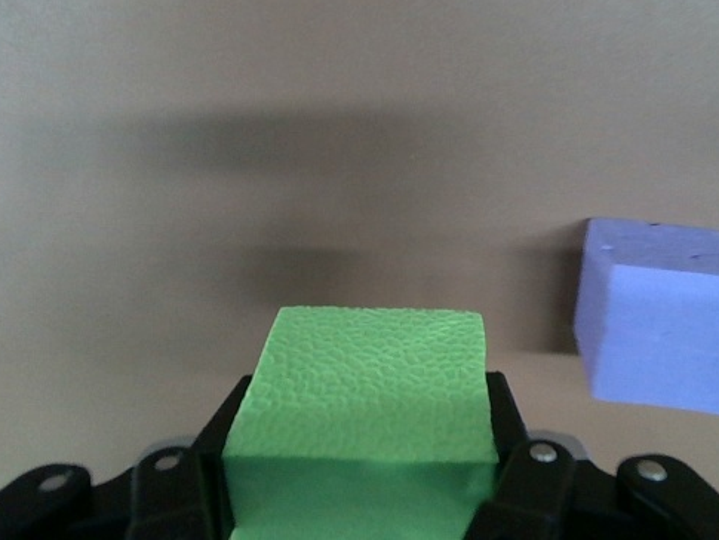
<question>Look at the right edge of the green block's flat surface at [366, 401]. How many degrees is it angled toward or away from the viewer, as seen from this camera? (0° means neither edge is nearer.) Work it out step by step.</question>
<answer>Normal (right, down, forward): [-0.03, -0.88, -0.47]
Result: 3 degrees toward</answer>
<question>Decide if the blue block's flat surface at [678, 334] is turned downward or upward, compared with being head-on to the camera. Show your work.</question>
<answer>Normal (right, down, forward): [-0.22, 0.38, -0.90]
Result: down</answer>
